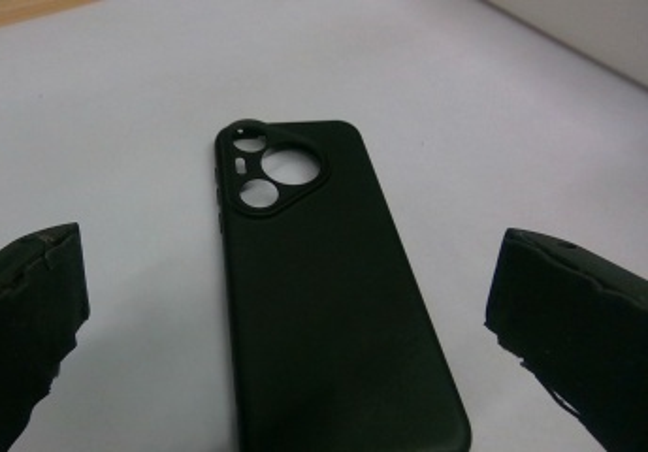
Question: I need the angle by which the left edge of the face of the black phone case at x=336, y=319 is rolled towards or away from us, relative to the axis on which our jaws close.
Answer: 1° towards us.

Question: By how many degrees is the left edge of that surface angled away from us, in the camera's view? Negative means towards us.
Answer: -13

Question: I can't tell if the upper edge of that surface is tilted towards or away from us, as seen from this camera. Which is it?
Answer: Away from us.

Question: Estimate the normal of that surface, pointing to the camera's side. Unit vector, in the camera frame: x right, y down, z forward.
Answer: (0.17, -0.57, -0.80)

